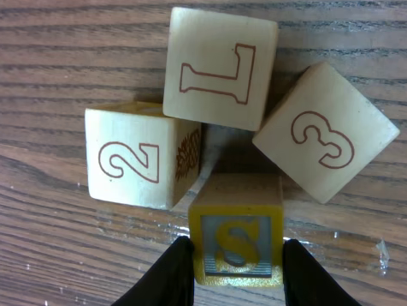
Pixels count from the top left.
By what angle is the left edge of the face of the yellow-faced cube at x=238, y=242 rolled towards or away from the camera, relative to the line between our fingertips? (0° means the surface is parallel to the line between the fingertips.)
4 degrees away from the camera.
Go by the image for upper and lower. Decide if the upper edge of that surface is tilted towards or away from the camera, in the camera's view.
Towards the camera.
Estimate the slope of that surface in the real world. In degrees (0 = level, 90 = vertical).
7 degrees.
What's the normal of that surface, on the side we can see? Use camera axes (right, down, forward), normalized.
(-0.23, 0.14, -0.96)
